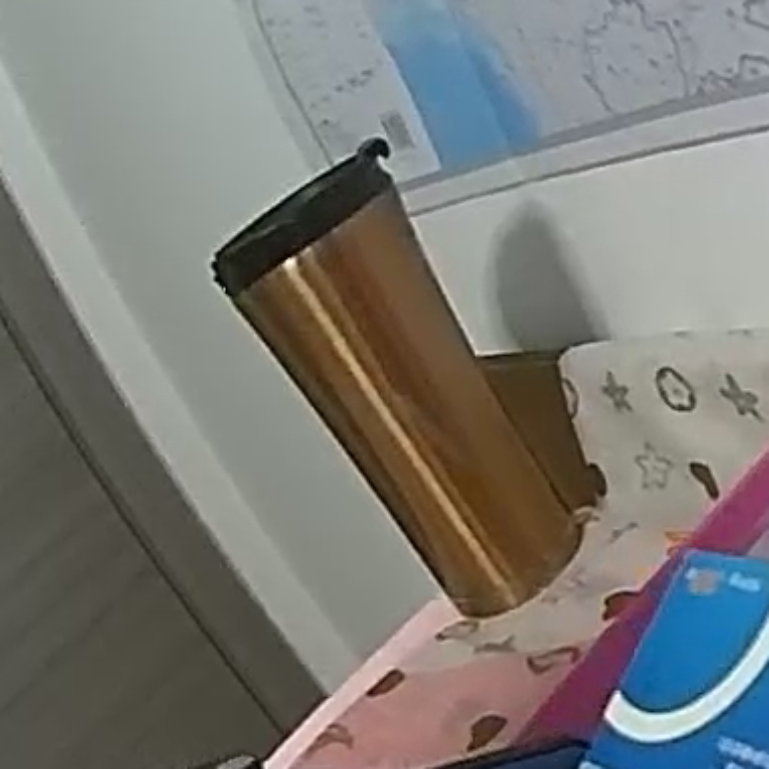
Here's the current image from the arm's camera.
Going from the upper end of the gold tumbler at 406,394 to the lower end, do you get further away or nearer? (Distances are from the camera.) further away
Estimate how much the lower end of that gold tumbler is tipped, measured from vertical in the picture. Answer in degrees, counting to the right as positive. 31
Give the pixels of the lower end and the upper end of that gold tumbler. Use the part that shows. 533,593 and 289,190
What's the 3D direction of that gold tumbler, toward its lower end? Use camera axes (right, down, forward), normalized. [0.53, 0.81, 0.26]
